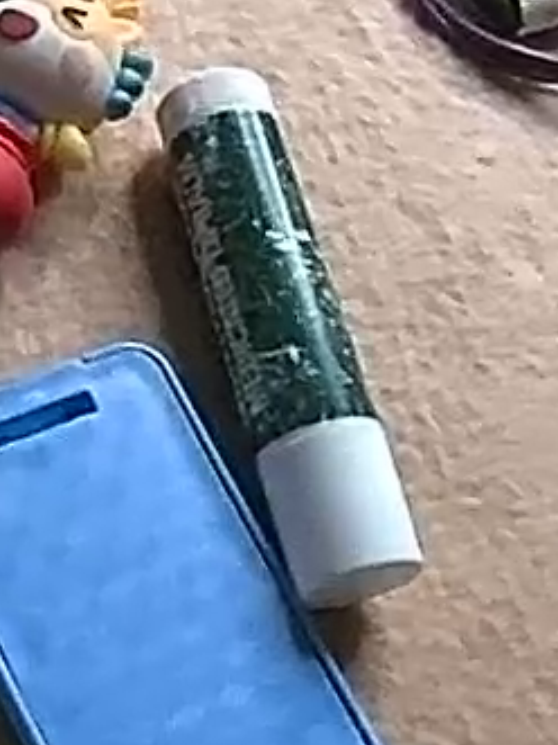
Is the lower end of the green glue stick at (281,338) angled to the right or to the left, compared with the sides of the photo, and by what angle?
17 degrees right

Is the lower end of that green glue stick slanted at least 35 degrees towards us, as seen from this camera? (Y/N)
N

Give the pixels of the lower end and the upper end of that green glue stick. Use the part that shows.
(364,606) and (196,71)

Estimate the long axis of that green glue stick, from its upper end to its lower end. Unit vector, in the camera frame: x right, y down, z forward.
x=0.28, y=0.89, z=-0.37

